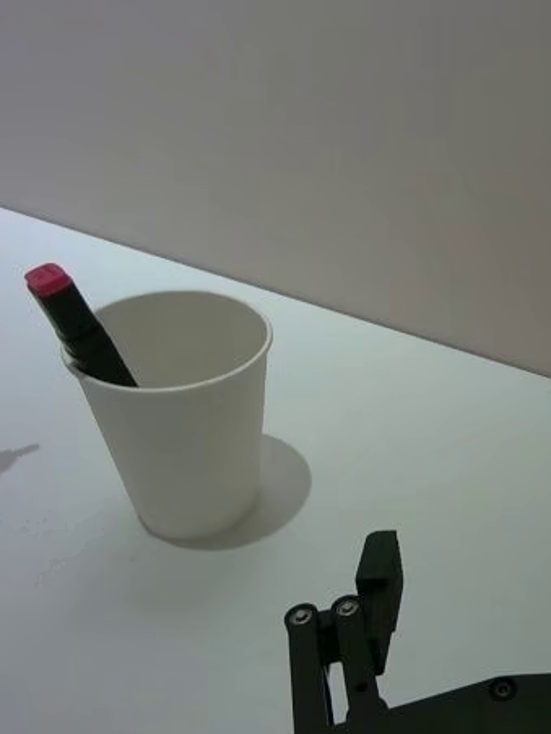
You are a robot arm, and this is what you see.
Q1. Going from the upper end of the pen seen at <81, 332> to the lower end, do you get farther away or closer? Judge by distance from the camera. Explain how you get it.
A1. Ends: lower <122, 392>; upper <36, 267>
Axis, upper to lower (right, down, forward): (0.27, 0.70, 0.66)
Result: Farther away

